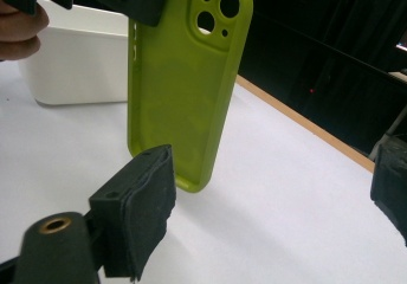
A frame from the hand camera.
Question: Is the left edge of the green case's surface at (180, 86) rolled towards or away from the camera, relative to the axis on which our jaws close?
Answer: Away.

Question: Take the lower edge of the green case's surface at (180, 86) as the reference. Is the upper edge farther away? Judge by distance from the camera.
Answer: No.

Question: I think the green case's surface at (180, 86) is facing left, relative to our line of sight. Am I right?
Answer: Yes.

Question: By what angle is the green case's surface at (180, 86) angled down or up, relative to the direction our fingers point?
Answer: 5° down.

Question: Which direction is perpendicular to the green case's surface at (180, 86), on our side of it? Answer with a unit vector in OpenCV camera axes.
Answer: x=-0.52, y=0.36, z=-0.78

